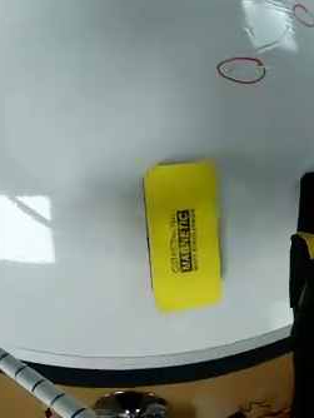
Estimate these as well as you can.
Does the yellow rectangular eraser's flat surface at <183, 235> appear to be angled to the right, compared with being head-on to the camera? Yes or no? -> yes
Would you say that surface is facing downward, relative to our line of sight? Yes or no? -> yes
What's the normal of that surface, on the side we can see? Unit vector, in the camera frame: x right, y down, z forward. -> x=0.11, y=0.11, z=-0.99
